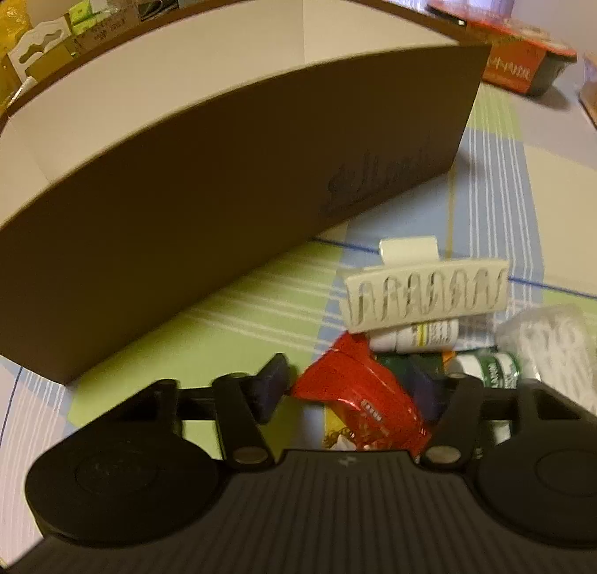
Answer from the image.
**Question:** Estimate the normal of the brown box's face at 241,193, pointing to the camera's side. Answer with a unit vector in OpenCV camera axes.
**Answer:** x=0.52, y=0.74, z=-0.43

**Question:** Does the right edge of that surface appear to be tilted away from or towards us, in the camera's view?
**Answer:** away from us

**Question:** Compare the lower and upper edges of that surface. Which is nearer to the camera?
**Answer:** the upper edge

